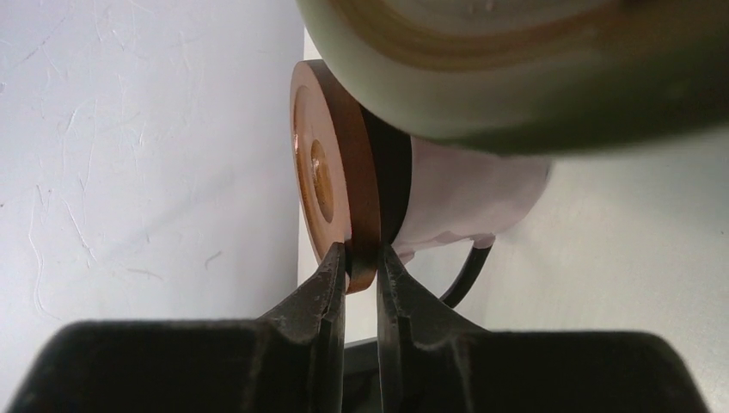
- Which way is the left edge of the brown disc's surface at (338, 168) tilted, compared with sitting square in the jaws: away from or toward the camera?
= away from the camera
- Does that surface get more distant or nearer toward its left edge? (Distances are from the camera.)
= more distant
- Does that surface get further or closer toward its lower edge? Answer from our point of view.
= further
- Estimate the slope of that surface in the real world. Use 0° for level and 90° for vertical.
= 12 degrees
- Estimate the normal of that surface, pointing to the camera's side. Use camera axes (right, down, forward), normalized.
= x=-0.93, y=0.19, z=-0.30
